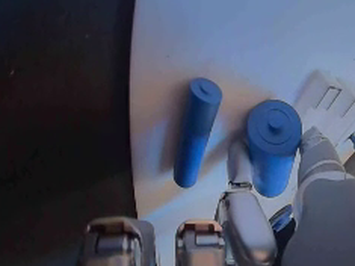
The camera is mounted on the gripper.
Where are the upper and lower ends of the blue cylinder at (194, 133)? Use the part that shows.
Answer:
(209, 80) and (182, 187)
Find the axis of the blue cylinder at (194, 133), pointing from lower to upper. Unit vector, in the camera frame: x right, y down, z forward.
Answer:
x=0.17, y=-0.74, z=-0.65
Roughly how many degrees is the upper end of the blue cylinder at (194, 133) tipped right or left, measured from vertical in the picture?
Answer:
14 deg right
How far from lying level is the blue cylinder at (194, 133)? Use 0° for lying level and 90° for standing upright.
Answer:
1 deg
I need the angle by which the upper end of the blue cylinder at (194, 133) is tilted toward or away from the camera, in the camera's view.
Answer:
42 deg toward the camera
